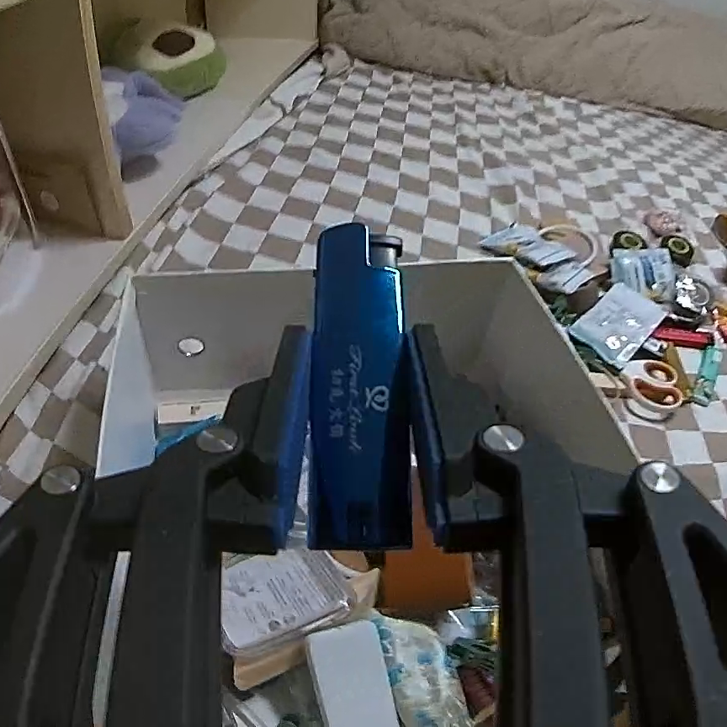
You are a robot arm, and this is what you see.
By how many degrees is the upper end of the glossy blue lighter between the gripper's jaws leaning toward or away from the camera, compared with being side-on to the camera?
17 deg away
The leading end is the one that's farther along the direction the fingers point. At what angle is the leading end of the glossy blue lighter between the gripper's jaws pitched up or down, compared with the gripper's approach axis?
40 deg up
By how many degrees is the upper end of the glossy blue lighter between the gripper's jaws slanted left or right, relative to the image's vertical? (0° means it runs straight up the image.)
1 deg left
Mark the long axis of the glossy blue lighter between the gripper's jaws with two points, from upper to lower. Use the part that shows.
x=358, y=223 and x=361, y=550
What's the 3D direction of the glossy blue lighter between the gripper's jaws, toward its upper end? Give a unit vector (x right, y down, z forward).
(-0.01, -0.95, 0.31)
